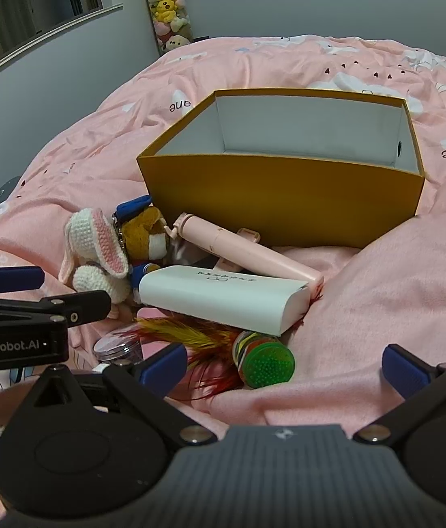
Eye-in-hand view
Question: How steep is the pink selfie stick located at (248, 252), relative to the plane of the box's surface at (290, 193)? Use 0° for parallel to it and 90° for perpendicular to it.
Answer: 14 degrees

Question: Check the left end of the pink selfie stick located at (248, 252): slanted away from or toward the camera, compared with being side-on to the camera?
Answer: Away

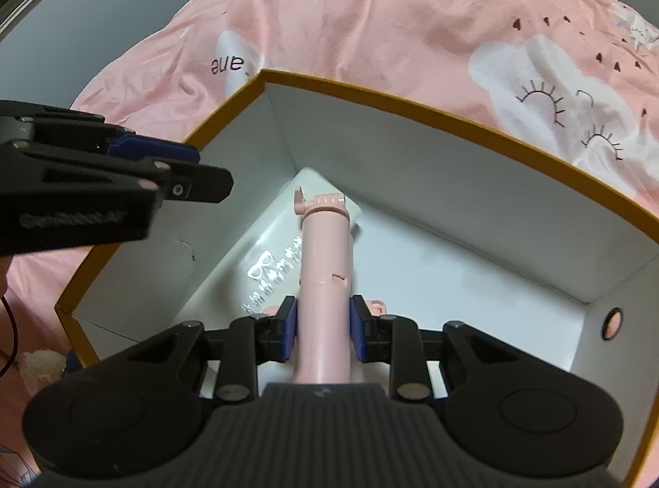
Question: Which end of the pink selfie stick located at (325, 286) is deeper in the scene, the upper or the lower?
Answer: Upper

